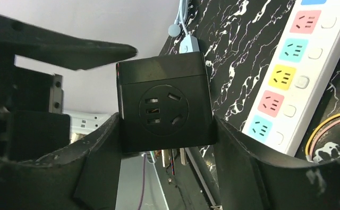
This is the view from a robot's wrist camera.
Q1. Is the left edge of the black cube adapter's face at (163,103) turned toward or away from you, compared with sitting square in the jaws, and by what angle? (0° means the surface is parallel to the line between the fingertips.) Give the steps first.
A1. Normal (right, down, forward): [-0.08, -0.09, -0.99]
Line between the fingertips: [1.00, -0.01, -0.01]
Result: Away by 4 degrees.

